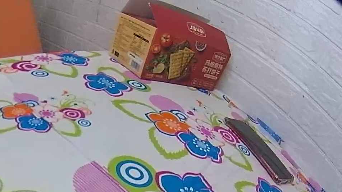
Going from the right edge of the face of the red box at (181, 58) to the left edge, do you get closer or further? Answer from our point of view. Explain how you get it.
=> Normal (right, down, forward): (0.58, 0.50, -0.64)
Result: closer
